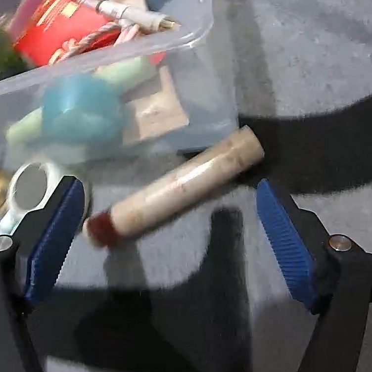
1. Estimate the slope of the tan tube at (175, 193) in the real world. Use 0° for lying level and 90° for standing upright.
0 deg
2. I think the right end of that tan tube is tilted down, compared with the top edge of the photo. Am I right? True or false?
False
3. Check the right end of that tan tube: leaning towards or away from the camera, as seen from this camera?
Towards
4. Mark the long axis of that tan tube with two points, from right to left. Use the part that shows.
(259, 140) and (89, 241)
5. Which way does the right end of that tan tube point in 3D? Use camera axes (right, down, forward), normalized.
x=0.85, y=-0.52, z=-0.13
